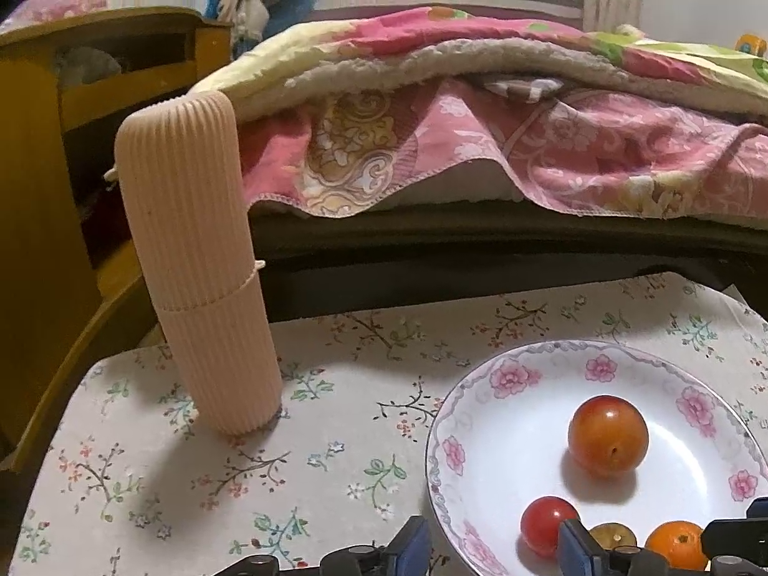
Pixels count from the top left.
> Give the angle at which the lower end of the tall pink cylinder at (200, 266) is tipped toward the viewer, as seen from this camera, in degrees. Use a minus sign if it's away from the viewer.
-27
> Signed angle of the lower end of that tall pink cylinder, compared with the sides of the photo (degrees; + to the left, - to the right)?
-13
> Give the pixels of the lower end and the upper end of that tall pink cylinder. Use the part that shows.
(249, 431) and (174, 98)
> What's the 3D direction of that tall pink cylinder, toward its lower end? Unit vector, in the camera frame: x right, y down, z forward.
[0.03, 0.86, 0.51]
